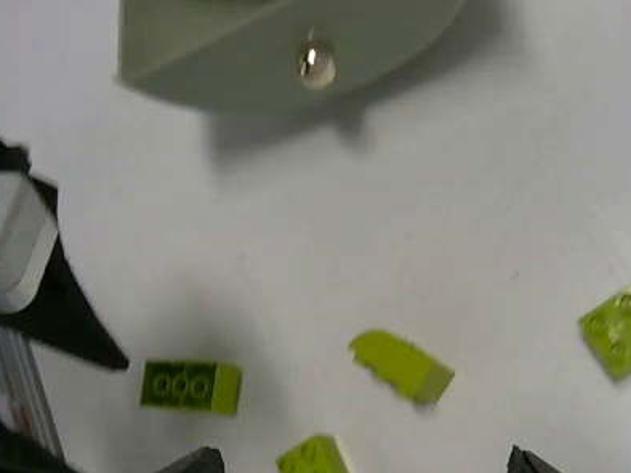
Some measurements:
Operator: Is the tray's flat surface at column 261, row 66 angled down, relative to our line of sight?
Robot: yes
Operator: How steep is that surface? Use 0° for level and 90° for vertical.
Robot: 90 deg
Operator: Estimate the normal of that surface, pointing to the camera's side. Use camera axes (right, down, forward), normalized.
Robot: x=0.04, y=0.91, z=-0.42
